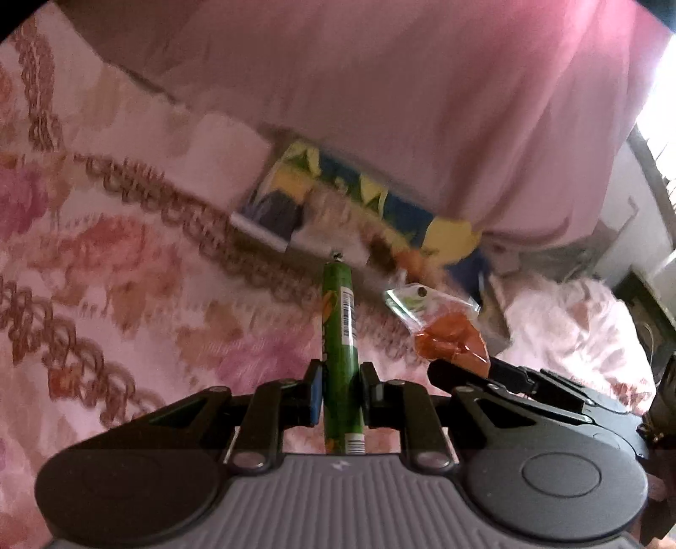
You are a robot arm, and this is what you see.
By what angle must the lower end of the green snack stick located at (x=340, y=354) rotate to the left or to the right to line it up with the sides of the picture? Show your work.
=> Ends: lower (x=345, y=454); upper (x=335, y=254)
Result: turn it 3° left
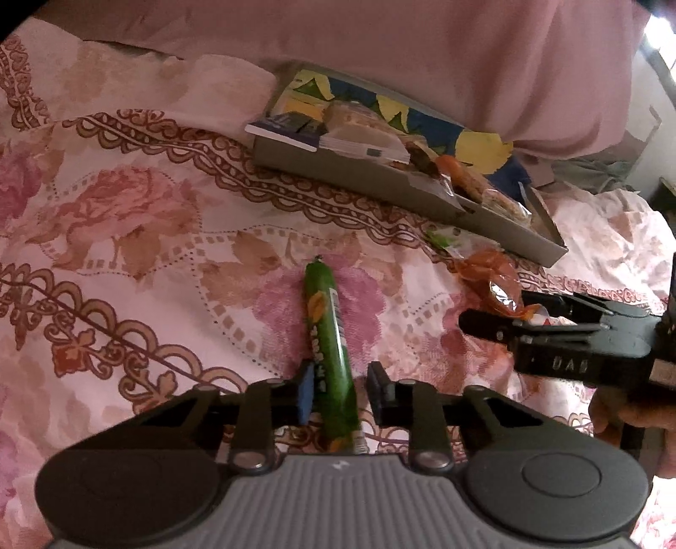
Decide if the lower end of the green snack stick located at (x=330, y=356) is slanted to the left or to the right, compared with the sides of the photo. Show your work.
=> Ends: lower (x=346, y=455); upper (x=315, y=256)
Result: right
